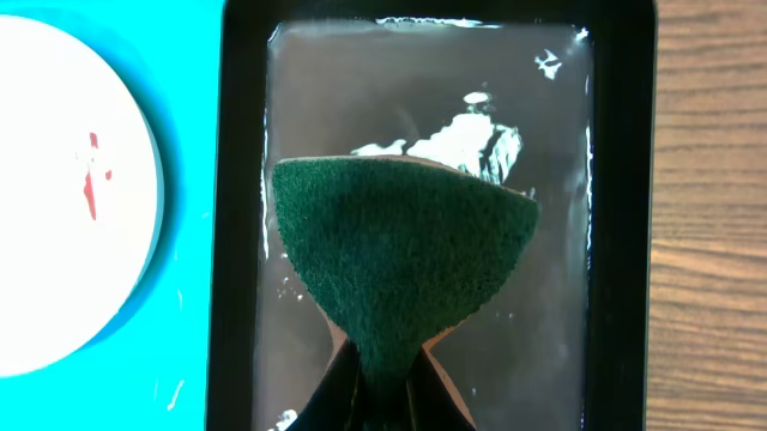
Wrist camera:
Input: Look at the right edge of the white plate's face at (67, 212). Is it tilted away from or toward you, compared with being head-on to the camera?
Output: toward me
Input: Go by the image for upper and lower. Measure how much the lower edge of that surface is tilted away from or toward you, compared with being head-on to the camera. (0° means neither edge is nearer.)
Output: 1 degree away from me
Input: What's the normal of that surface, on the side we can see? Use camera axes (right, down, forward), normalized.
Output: x=-0.11, y=0.01, z=-0.99
